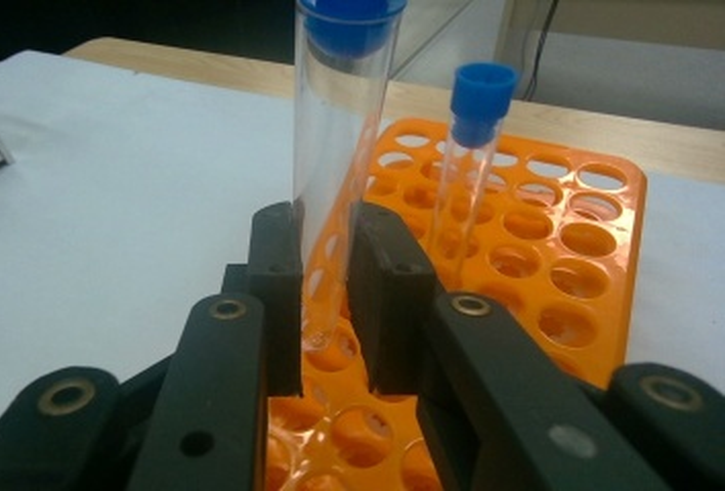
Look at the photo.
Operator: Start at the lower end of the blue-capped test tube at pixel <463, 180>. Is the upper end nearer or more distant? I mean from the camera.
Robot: nearer
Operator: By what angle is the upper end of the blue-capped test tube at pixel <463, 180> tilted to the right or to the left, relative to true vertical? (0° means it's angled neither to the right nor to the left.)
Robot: 0°
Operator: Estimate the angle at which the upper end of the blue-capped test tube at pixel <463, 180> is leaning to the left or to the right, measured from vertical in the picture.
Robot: right by 11°
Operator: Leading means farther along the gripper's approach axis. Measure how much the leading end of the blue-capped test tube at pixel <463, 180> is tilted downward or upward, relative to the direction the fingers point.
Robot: down by 62°
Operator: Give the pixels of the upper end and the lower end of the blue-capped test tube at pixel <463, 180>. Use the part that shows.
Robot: <486, 63> and <442, 287>
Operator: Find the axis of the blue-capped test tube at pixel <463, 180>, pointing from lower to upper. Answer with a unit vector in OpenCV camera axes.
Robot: (0.00, -0.69, -0.73)
